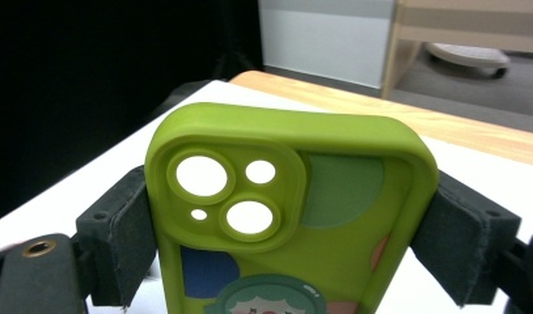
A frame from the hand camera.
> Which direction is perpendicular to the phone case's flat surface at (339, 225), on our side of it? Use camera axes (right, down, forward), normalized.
(0.02, 0.46, -0.89)
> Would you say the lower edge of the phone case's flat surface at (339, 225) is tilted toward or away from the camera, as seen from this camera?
Away
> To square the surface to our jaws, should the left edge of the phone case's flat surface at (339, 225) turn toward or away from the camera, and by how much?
Turn it 1° toward the camera
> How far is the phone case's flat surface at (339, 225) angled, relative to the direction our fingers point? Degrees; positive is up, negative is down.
-9
